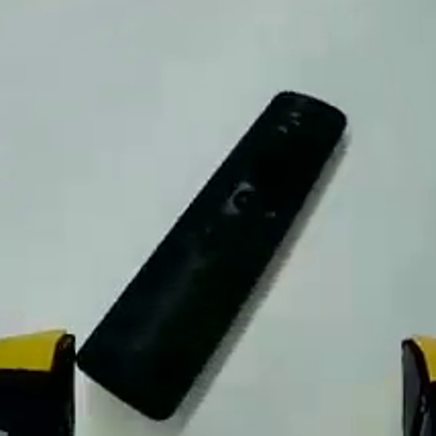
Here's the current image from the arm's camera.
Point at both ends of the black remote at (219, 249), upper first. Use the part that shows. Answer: (321, 99) and (112, 393)
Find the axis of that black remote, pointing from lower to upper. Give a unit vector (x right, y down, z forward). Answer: [0.54, -0.74, 0.40]
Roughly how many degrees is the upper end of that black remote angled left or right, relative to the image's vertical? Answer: Right by 35°
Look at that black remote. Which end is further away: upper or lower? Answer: Upper
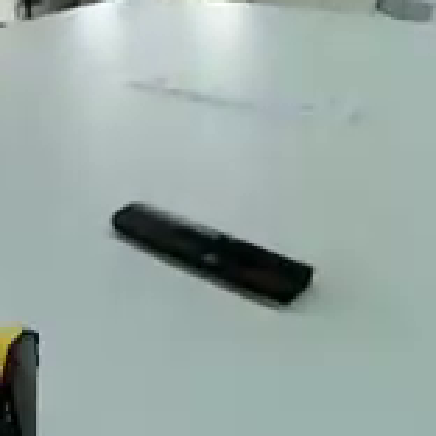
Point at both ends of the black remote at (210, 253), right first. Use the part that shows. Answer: (308, 289) and (114, 213)
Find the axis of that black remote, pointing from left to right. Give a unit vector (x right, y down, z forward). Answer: [0.80, 0.28, -0.53]
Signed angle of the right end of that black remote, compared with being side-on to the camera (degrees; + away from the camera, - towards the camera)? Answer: -32
